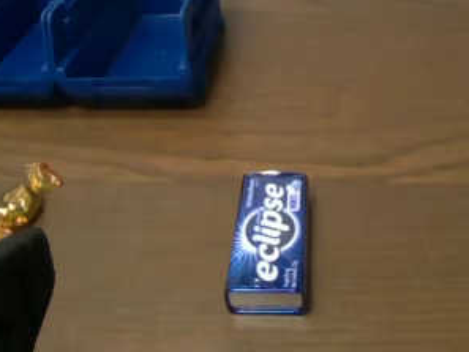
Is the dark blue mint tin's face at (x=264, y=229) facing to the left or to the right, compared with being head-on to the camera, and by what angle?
5° to the left
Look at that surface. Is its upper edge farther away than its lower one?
Yes
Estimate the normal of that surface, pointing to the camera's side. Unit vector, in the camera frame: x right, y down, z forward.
x=-0.10, y=-0.67, z=-0.74
